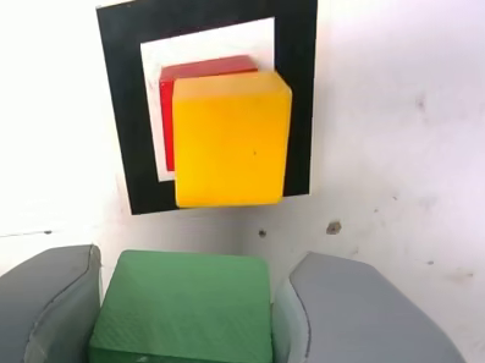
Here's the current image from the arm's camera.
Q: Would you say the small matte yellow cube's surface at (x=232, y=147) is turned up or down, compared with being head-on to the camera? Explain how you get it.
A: Normal (right, down, forward): (0.09, 0.36, -0.93)
Result: down
